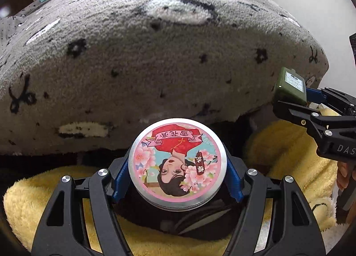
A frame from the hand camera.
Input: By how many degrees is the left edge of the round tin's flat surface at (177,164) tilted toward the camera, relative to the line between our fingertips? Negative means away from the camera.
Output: 0
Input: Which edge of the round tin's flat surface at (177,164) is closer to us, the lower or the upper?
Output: lower
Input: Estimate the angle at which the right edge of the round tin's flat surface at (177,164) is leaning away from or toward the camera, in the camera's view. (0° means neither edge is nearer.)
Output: 0 degrees
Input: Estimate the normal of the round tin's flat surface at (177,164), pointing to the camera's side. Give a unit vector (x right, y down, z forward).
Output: x=0.00, y=-0.57, z=-0.82
